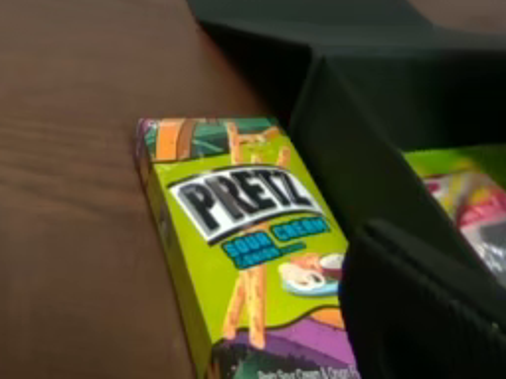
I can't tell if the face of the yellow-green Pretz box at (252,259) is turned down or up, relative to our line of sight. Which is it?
up
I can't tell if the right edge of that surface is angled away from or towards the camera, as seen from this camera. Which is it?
away
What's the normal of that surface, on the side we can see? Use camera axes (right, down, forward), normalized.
x=0.18, y=-0.69, z=-0.70
